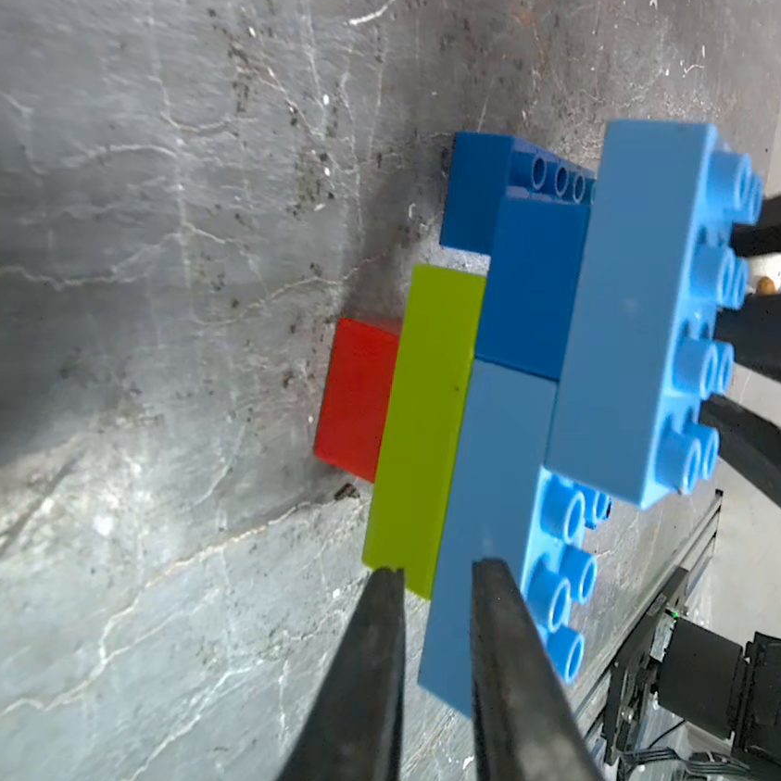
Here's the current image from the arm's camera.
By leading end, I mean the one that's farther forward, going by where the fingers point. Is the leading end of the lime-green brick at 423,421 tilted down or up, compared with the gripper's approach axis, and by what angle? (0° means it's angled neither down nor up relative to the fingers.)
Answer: up by 61°
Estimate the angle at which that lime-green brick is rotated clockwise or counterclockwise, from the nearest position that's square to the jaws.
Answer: clockwise by 12°
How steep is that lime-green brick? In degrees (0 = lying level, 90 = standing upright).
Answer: 1°
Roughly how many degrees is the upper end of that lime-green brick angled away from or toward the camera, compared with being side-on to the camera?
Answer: toward by 13°
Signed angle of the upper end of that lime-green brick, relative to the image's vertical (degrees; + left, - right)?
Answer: -10
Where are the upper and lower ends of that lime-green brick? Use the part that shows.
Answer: 450,269 and 394,591
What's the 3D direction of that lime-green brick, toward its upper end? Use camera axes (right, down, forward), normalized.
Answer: [0.18, -0.97, -0.18]
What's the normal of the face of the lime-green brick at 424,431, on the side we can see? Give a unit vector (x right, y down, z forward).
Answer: [-0.57, 0.05, -0.82]
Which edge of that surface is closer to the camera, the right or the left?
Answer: right
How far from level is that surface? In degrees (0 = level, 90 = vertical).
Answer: 87°
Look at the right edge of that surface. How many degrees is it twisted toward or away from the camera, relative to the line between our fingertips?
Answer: toward by 30°
